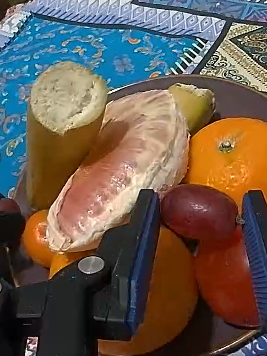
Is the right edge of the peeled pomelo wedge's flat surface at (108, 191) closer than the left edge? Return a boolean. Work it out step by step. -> Normal (right, down, forward): (-0.26, -0.57, -0.78)
Result: True
